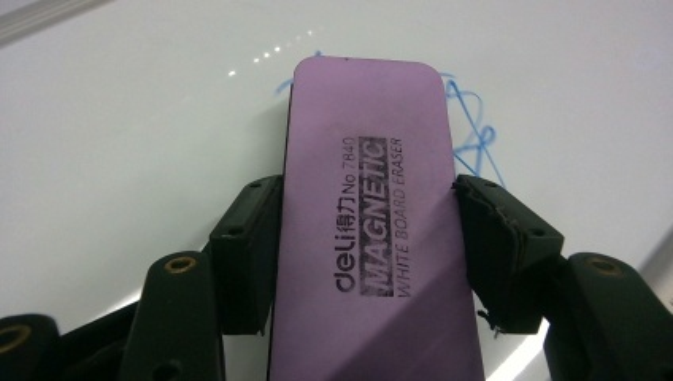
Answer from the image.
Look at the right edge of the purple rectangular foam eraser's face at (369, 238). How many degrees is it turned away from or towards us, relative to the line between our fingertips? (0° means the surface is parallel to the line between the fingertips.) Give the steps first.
Normal (right, down, forward): [0.07, -0.39, -0.92]
Line between the fingertips: [1.00, 0.00, 0.00]
Result: 4 degrees away from us
